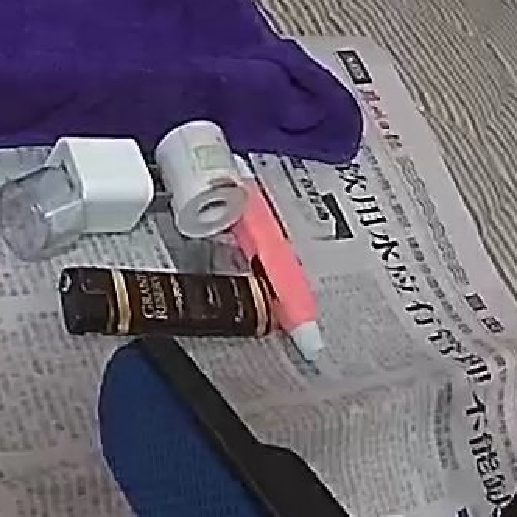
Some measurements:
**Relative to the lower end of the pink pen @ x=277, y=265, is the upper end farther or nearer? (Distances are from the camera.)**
farther

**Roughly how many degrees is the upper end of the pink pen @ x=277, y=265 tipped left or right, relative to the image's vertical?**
22° left

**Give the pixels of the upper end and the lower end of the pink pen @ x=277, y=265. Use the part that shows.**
x=237, y=173 and x=313, y=359

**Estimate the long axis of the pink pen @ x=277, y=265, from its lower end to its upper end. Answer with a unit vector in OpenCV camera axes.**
(-0.38, -0.83, 0.41)

